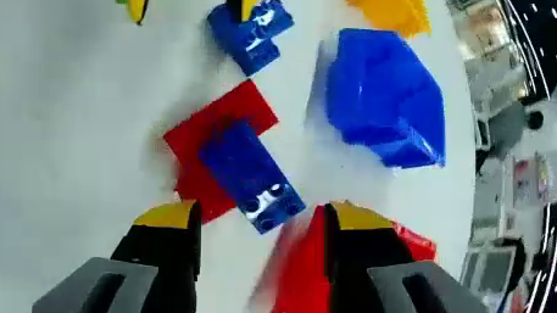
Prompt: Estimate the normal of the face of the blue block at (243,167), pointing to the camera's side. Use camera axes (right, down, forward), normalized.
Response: [-0.07, 0.00, -1.00]

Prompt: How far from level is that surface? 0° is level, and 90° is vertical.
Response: 41 deg

